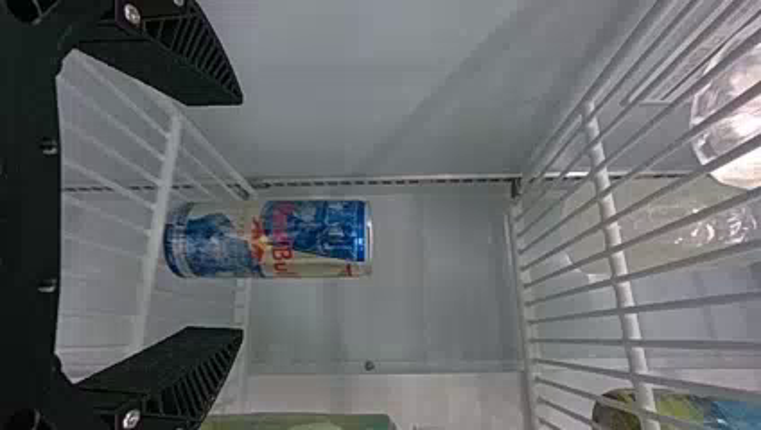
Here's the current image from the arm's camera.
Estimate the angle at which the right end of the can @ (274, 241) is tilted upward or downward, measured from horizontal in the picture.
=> 1° upward
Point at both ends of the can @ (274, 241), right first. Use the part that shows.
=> (370, 239) and (163, 242)
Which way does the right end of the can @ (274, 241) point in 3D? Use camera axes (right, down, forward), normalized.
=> (1.00, -0.02, -0.05)
